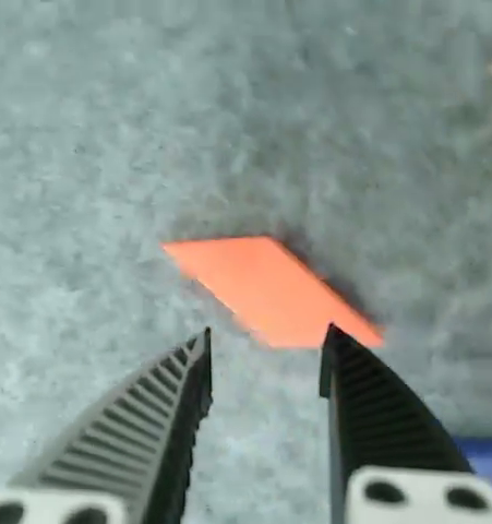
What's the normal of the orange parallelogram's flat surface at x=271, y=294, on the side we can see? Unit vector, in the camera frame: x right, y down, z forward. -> (-0.22, 0.26, -0.94)
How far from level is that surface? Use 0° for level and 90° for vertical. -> 4°
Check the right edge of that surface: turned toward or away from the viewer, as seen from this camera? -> toward
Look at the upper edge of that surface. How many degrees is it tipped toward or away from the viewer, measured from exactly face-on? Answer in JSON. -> {"direction": "toward", "degrees": 19}
